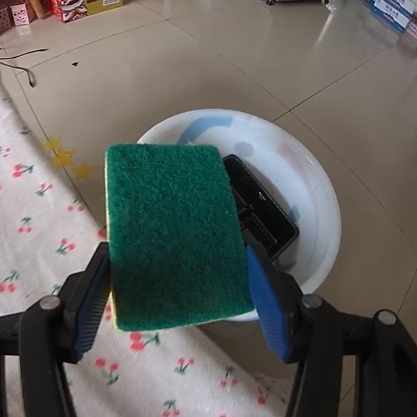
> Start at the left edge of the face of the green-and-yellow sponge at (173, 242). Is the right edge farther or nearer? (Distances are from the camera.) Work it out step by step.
Normal (right, down, forward): x=0.28, y=-0.34, z=-0.90
Result: farther
